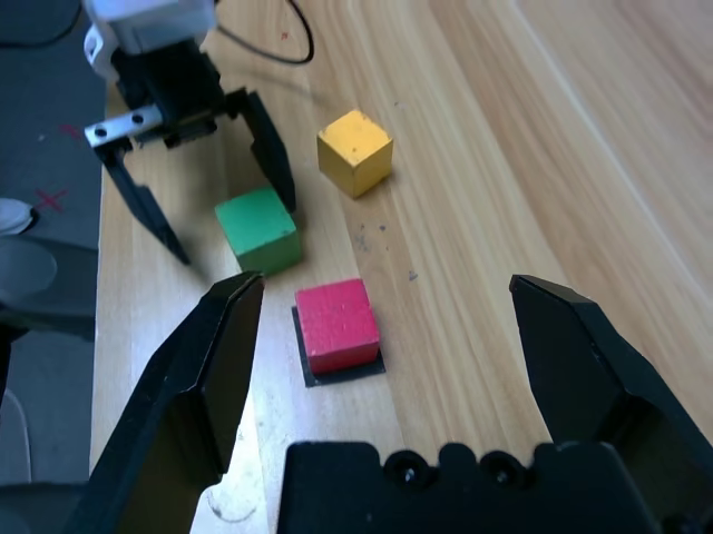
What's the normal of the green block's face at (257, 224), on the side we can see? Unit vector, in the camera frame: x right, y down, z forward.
x=0.05, y=-0.49, z=-0.87

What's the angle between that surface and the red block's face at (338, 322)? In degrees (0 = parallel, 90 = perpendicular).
3 degrees.

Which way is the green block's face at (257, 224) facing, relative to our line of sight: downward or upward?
Upward.

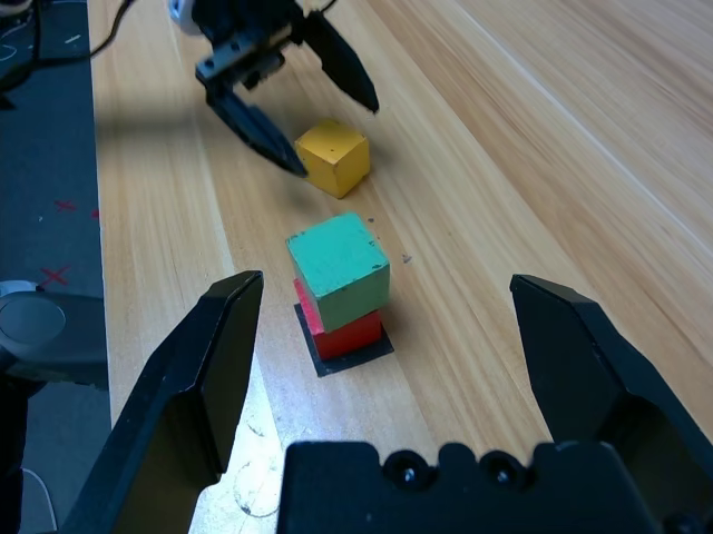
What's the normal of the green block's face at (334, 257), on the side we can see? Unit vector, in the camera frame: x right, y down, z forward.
x=-0.05, y=-0.57, z=-0.82

